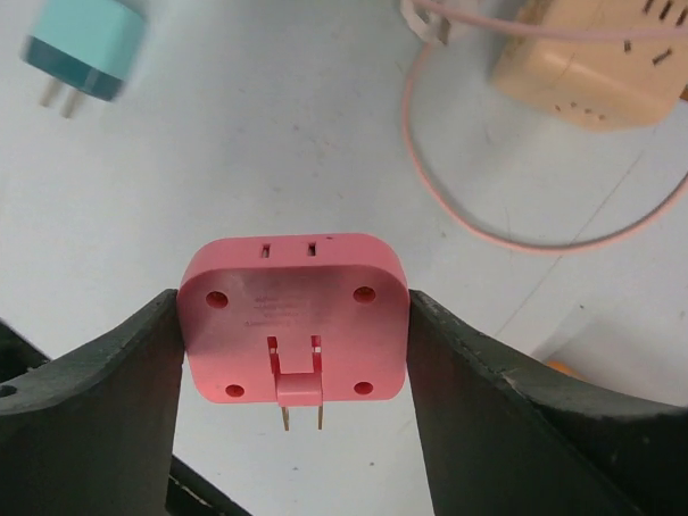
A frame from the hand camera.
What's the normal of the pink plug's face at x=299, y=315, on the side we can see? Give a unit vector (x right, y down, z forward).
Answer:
(0.06, 0.52, -0.85)
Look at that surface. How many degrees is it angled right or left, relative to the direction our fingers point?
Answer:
Left by 1 degree.
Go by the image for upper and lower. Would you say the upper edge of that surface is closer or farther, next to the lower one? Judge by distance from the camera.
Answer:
Closer.
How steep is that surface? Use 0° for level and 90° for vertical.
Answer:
22 degrees.
